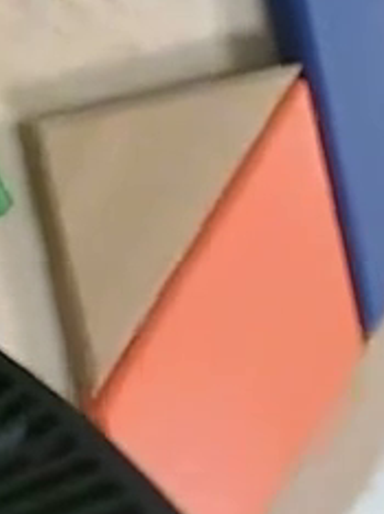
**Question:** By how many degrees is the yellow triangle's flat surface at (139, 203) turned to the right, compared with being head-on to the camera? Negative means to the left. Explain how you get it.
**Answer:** Normal (right, down, forward): x=0.33, y=0.15, z=-0.93
Result: 17

